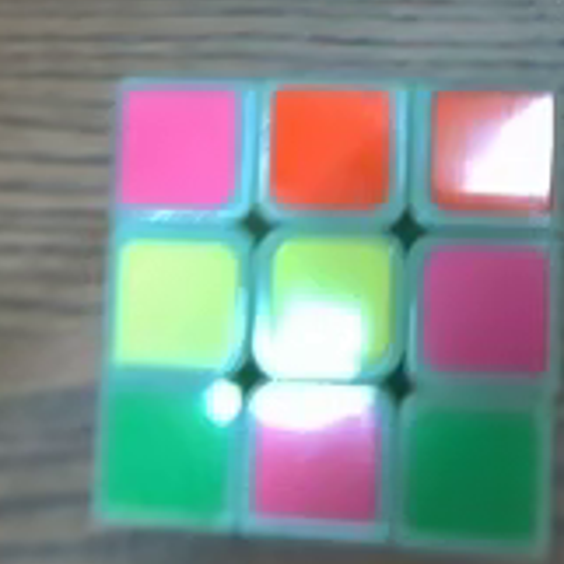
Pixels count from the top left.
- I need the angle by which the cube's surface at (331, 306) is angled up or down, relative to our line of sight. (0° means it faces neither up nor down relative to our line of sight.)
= Down by 2 degrees.
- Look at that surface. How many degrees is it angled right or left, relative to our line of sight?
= Left by 5 degrees.
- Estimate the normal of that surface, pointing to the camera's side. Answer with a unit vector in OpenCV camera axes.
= (-0.14, 0.02, -0.99)
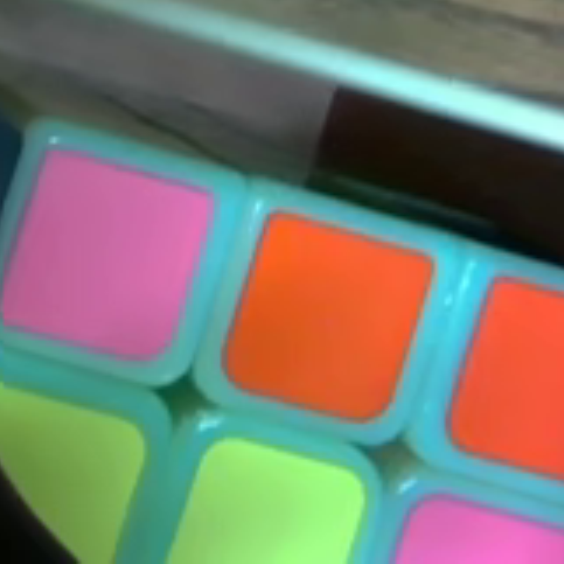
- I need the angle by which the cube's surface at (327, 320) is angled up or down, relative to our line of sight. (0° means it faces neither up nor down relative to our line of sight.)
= Down by 19 degrees.
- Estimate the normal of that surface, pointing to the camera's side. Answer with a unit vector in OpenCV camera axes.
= (0.43, 0.26, -0.86)
